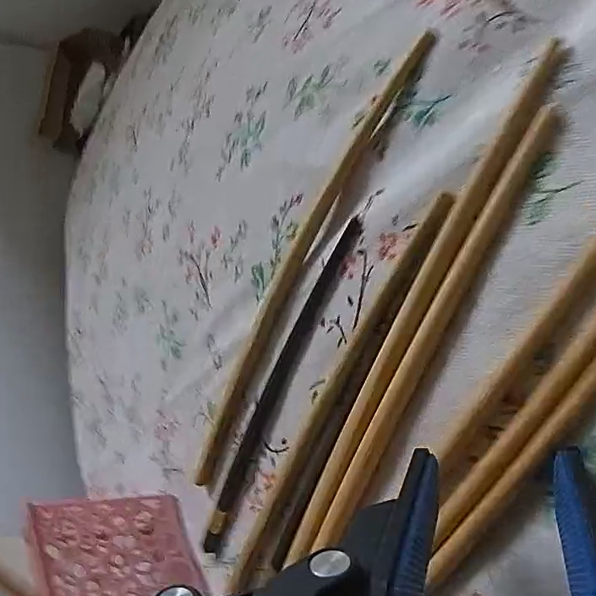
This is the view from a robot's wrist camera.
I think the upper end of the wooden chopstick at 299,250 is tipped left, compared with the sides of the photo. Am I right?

no

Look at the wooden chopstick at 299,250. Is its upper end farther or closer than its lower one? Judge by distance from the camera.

closer

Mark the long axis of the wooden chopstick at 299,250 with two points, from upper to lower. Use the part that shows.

431,31 and 199,485

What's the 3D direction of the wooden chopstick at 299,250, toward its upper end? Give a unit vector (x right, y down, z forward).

x=0.41, y=-0.80, z=-0.44

